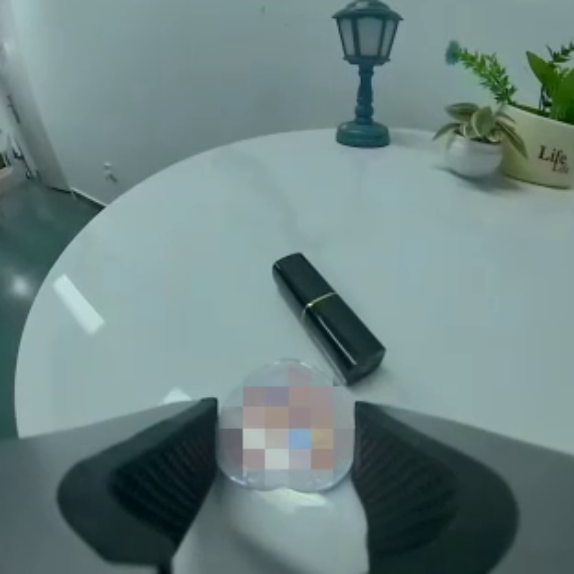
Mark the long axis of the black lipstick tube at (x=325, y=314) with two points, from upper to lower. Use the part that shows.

(x=282, y=257) and (x=369, y=373)

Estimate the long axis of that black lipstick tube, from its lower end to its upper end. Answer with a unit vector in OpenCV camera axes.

(-0.46, -0.66, 0.59)

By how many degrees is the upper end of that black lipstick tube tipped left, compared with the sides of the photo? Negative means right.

37

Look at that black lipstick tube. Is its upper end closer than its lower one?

No.

